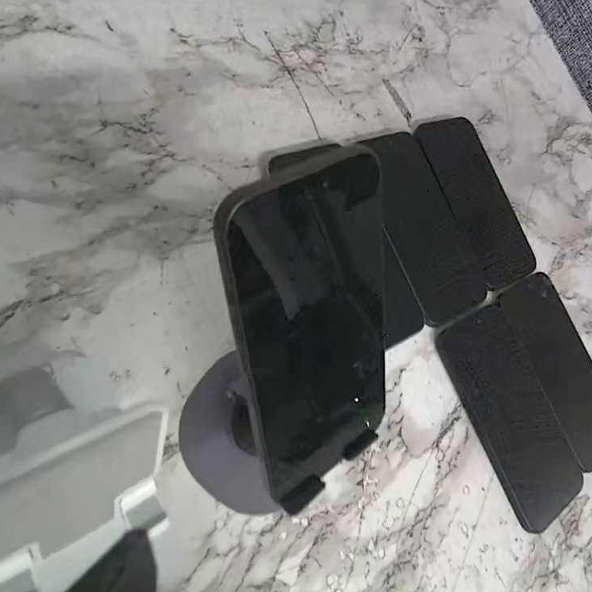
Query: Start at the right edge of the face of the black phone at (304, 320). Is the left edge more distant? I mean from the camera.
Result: No
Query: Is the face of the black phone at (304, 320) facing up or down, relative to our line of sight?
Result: Down
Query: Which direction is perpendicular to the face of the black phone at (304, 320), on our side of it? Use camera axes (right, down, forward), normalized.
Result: x=0.61, y=0.41, z=-0.68
